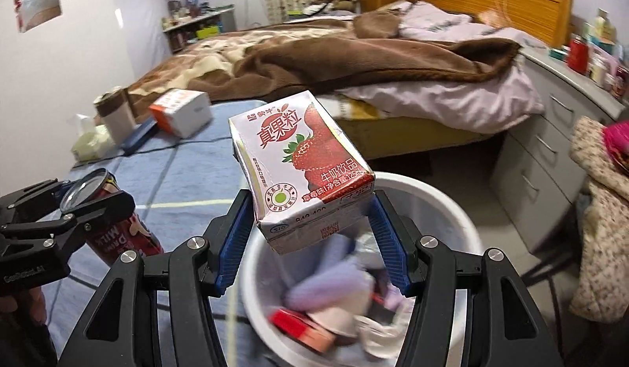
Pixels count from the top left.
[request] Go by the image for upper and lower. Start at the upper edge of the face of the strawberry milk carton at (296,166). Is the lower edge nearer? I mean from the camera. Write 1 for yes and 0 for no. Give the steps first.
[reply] Normal (right, down, forward): [-0.11, -0.49, -0.87]
Result: 1
